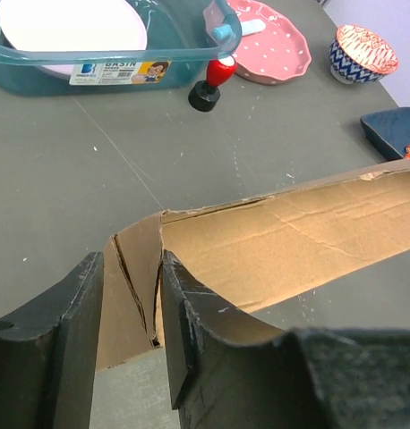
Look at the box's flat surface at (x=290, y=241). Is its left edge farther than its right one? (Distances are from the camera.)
No.
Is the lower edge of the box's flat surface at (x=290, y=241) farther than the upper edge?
No.
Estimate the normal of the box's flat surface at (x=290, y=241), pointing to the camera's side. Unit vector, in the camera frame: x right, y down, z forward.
x=0.42, y=-0.38, z=-0.82
